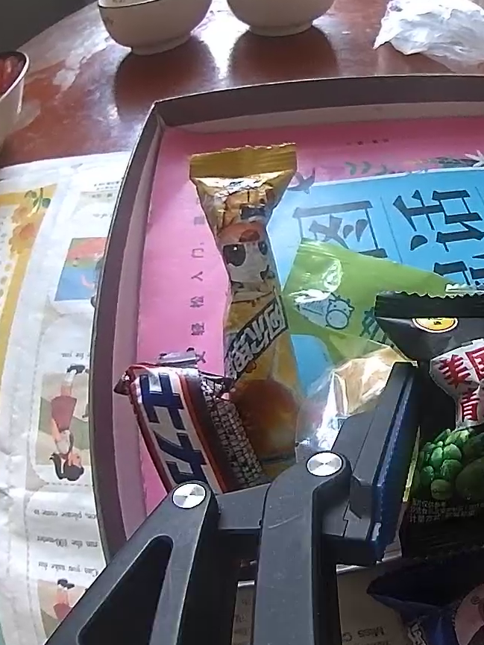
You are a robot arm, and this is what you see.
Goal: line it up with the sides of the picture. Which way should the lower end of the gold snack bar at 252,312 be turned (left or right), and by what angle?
turn it 8 degrees left
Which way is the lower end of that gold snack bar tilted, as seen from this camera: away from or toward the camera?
toward
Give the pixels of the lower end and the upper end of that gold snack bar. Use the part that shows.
286,475 and 240,146
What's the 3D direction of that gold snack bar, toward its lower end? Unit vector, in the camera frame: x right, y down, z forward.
(0.13, 0.98, -0.18)
